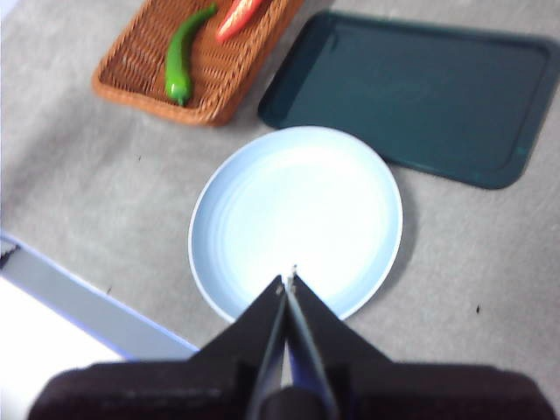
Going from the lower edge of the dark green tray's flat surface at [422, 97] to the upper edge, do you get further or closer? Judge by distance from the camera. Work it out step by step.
Normal (right, down, forward): x=-0.33, y=-0.39, z=-0.86
Result: further
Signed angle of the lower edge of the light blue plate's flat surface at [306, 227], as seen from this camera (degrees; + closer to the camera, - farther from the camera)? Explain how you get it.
Normal (right, down, forward): x=-0.34, y=-0.38, z=-0.86
Result: 21
